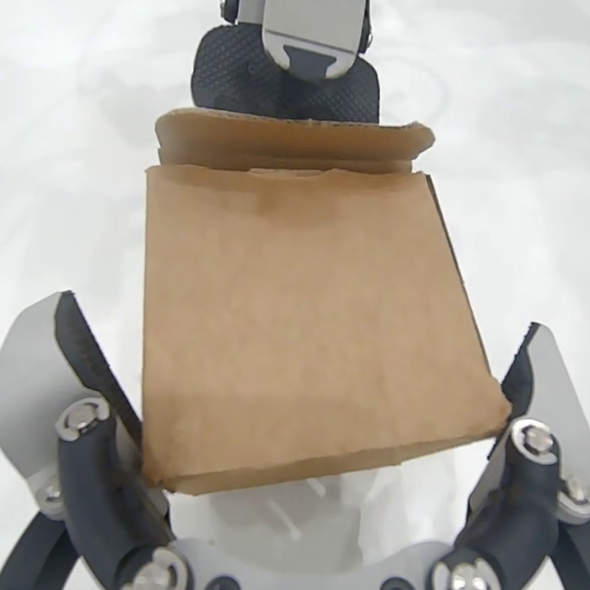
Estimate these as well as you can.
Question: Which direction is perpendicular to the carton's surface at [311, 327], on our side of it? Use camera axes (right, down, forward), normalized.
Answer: x=0.11, y=-0.47, z=-0.88

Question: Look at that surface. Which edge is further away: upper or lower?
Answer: upper

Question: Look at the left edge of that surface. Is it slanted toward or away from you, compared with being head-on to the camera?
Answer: toward

